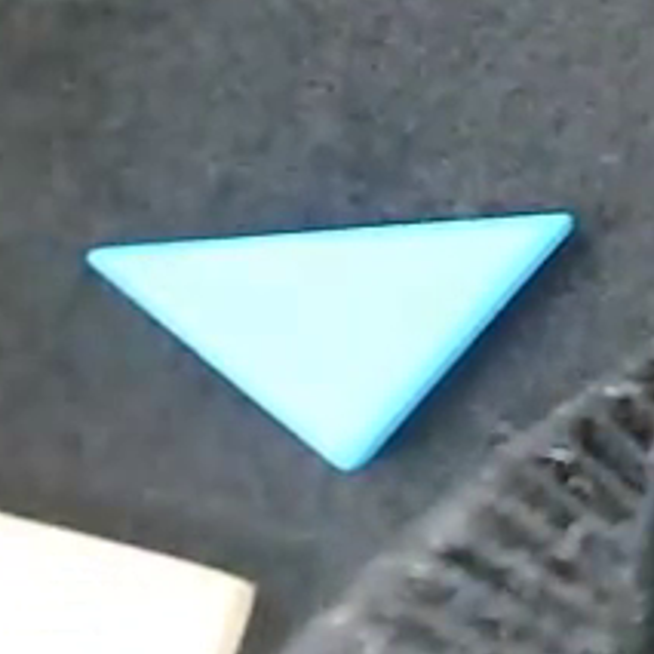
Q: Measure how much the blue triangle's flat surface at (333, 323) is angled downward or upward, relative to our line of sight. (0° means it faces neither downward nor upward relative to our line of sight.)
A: up by 4 deg
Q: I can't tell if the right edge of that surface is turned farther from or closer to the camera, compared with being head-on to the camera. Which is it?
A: closer
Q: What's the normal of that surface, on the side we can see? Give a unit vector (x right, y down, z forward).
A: (-0.22, -0.06, -0.97)
